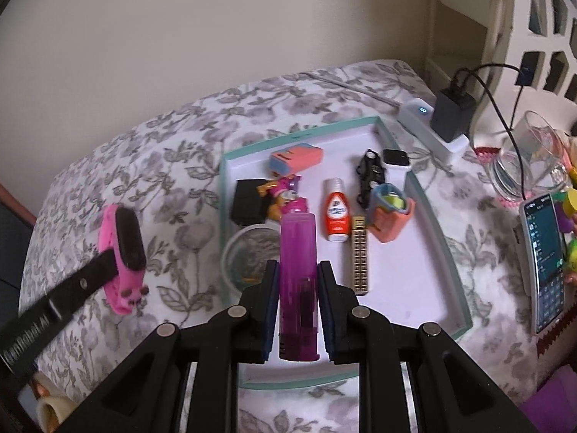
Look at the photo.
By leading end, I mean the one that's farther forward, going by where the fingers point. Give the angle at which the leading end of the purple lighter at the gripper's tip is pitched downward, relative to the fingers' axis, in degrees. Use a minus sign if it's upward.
-55
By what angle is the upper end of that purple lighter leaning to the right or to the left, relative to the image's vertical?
left by 1 deg
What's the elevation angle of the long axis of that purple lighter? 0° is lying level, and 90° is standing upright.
10 deg
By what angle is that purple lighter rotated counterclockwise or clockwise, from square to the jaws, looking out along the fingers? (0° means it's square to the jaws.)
CCW by 2 deg
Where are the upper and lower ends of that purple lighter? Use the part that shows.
(296, 212) and (300, 361)
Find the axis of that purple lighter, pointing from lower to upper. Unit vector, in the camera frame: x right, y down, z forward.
x=-0.01, y=-0.96, z=0.29
